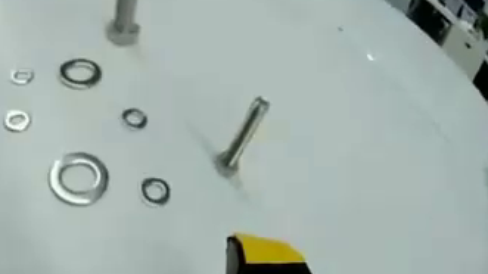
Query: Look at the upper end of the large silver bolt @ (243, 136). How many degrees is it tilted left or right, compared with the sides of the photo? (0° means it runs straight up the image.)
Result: right by 30°
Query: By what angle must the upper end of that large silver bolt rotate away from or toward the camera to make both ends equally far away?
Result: turn it away from the camera by 44°
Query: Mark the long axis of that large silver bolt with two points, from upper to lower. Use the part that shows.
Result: (264, 98) and (220, 172)
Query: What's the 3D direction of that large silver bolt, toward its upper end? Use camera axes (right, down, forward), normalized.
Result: [0.38, -0.62, -0.68]
